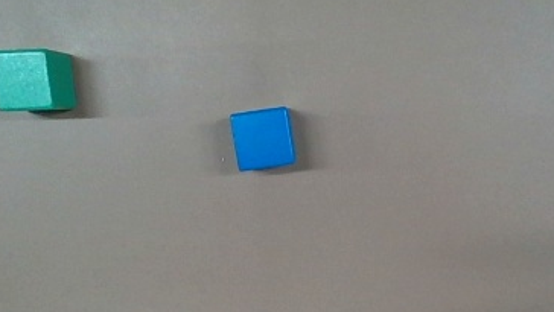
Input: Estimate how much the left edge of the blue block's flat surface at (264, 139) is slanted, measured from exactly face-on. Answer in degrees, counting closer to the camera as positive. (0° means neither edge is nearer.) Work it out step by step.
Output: Normal (right, down, forward): (-0.10, 0.03, -0.99)
Result: -7
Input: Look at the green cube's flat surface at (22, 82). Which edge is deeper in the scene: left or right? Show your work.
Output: Normal (right, down, forward): (-0.07, 0.06, -1.00)
Result: Left
